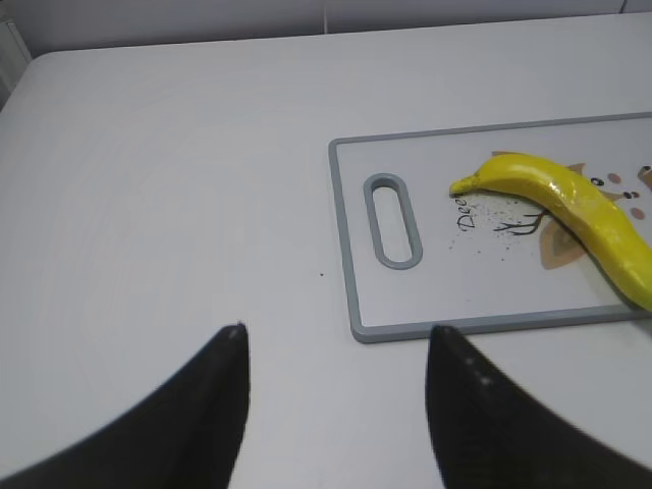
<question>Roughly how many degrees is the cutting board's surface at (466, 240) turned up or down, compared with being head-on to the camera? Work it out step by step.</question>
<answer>Normal (right, down, forward): x=-0.06, y=-0.63, z=-0.78
Result: Up by 40 degrees</answer>
